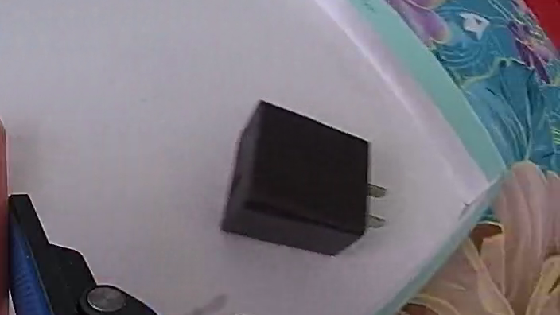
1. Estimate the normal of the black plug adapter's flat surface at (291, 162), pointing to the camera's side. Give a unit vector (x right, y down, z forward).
[0.42, -0.41, -0.81]
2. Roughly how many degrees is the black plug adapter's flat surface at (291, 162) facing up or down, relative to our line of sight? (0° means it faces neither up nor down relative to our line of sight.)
up by 26 degrees
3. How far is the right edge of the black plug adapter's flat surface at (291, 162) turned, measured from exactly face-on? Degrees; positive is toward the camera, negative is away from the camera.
-29
